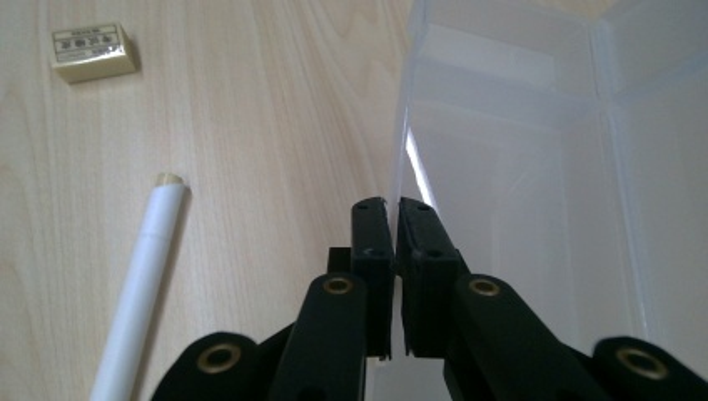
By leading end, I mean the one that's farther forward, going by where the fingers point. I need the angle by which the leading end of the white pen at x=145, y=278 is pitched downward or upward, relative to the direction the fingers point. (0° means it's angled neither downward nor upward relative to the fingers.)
52° upward
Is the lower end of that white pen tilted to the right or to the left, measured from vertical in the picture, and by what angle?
17° to the left
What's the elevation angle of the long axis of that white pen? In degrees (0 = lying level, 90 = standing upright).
0°
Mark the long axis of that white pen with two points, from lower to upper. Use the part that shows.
x=109, y=400 and x=175, y=175
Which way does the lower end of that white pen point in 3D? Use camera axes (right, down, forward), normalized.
x=-0.10, y=0.93, z=-0.36
